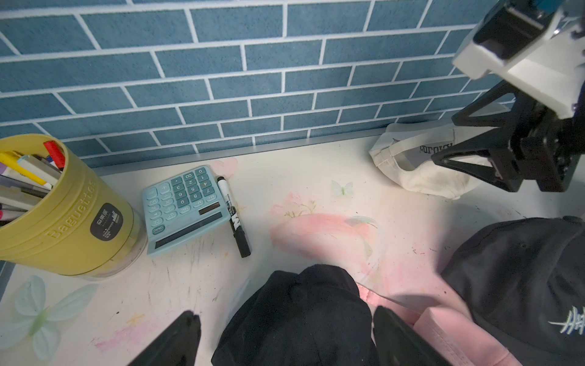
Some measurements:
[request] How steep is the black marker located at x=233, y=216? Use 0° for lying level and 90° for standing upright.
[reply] 2 degrees
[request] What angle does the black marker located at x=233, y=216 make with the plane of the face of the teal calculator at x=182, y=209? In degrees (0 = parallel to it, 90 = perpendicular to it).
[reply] 10 degrees
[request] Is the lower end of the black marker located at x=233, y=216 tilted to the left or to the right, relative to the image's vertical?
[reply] right
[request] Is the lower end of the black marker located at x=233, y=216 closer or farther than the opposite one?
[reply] closer
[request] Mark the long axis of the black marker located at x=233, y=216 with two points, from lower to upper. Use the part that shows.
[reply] x=246, y=256 and x=220, y=176
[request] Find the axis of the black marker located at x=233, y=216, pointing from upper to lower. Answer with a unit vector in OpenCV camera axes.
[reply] x=0.41, y=0.78, z=-0.47
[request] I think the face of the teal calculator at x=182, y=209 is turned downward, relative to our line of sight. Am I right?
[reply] nope
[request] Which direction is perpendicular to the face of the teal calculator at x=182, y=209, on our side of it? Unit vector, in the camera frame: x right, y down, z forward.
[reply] x=0.02, y=-0.69, z=-0.73
